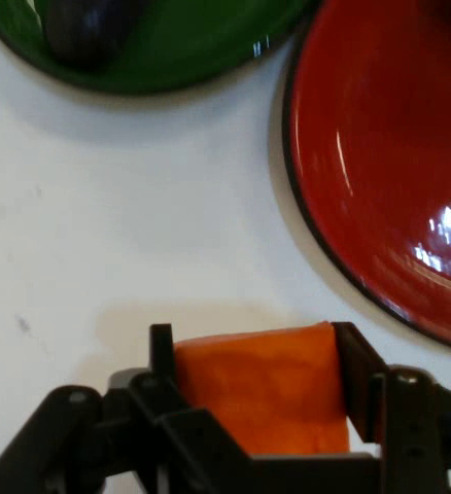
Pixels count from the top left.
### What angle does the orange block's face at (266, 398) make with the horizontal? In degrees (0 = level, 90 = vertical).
21°

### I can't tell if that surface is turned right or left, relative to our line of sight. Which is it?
right

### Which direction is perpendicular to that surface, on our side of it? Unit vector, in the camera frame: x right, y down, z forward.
x=0.19, y=-0.30, z=-0.93

